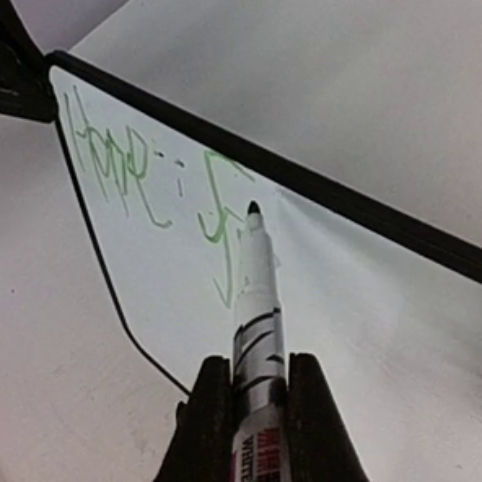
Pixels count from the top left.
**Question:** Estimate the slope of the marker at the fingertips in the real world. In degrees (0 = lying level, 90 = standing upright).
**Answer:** 24 degrees

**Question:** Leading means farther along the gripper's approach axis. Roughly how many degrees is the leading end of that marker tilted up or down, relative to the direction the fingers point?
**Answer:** Down by 9 degrees

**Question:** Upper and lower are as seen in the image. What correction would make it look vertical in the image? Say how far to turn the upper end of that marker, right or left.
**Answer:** Turn it right by 1 degree

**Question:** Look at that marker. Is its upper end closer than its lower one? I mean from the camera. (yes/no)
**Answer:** No

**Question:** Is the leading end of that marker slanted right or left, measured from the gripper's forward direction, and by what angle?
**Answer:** Left by 1 degree

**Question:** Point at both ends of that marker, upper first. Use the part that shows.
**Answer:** column 256, row 202 and column 262, row 481

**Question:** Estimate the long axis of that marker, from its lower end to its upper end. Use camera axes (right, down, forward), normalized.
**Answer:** x=0.01, y=-0.54, z=0.84

